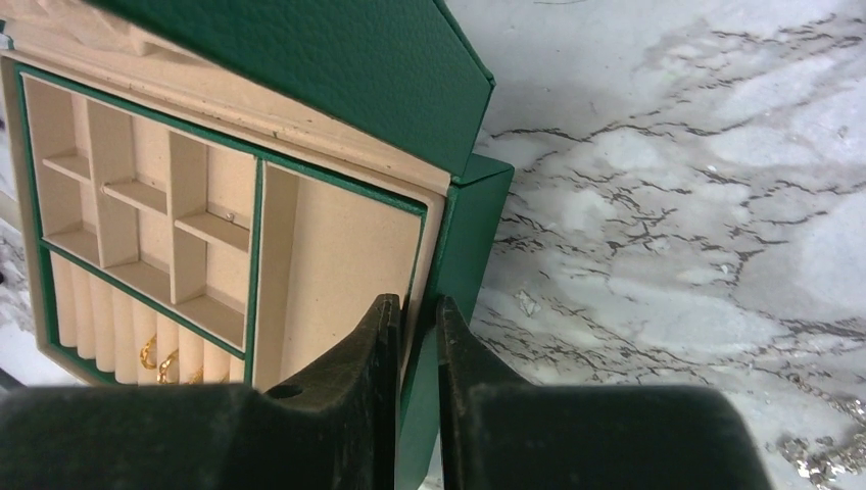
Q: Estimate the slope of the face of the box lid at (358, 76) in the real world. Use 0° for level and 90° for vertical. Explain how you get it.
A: Normal (right, down, forward): [0.85, 0.35, -0.39]
Up: [-0.42, 0.25, -0.87]
Result: 86 degrees
